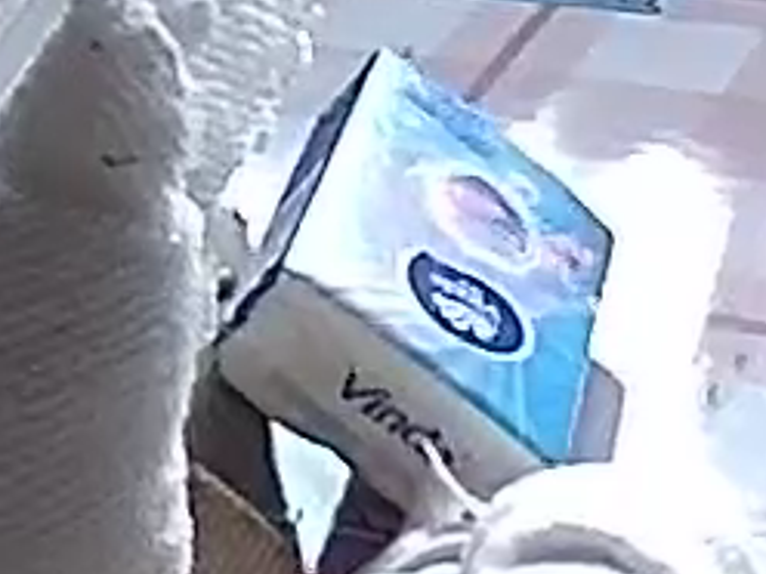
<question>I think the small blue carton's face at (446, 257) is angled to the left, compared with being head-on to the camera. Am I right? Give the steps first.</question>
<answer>Normal (right, down, forward): x=0.54, y=-0.66, z=-0.52
Result: Nope</answer>
